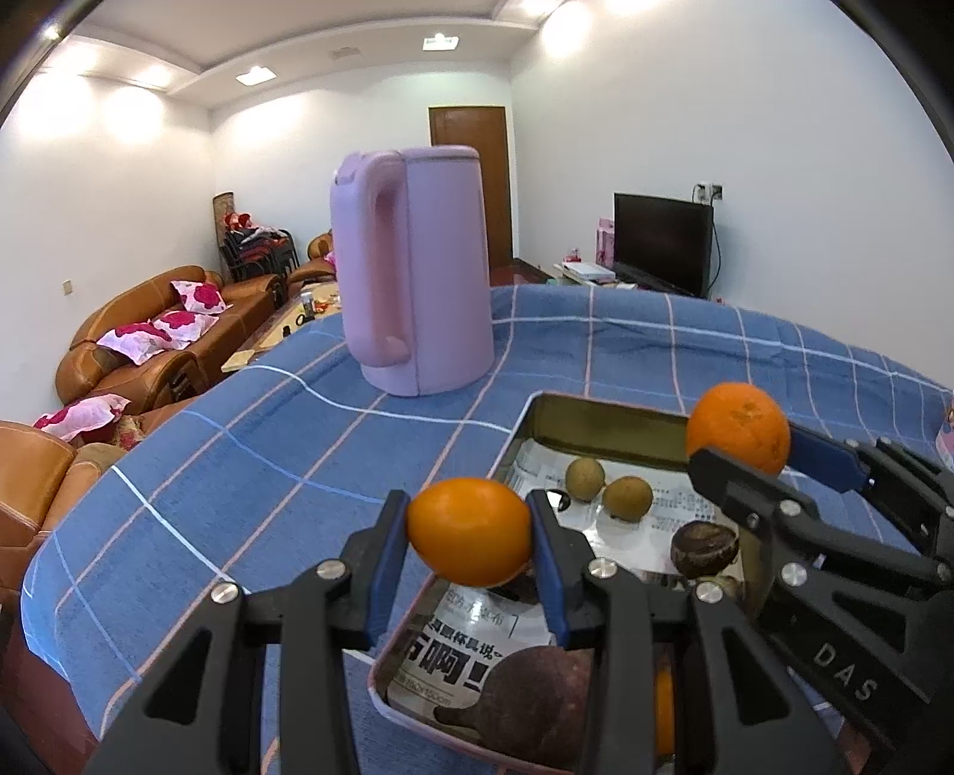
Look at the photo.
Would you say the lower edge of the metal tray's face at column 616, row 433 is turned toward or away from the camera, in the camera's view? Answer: Away from the camera.
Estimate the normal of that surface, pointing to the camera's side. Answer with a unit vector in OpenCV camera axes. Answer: (-0.38, 0.50, -0.78)
